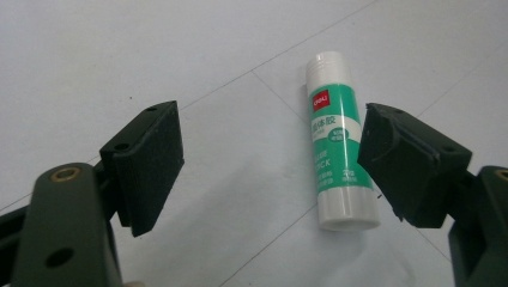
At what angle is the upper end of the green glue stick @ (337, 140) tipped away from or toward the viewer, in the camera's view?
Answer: 32 degrees away from the viewer
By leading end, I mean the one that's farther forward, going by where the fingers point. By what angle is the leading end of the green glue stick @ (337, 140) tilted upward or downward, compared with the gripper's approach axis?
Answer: 44 degrees upward
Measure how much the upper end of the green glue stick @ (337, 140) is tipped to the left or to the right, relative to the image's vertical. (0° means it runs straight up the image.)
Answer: 8 degrees to the left
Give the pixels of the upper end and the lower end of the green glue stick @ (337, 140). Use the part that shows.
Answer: (325, 51) and (349, 230)
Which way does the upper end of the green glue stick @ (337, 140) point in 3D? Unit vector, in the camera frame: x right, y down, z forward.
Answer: (0.04, -0.87, 0.48)
